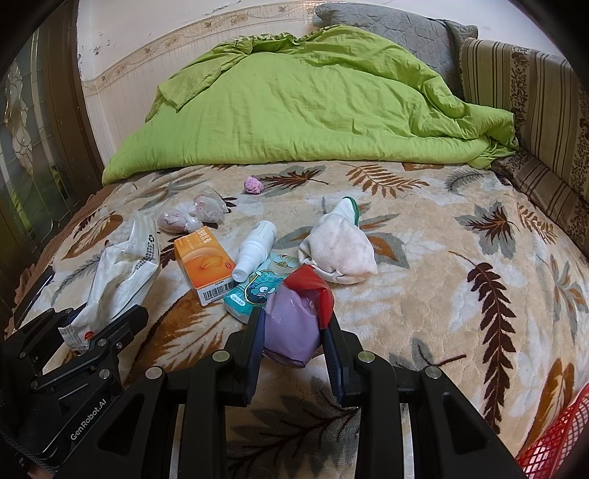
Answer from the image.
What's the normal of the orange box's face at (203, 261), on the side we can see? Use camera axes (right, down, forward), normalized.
(-0.02, -0.81, -0.59)
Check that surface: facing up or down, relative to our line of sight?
up
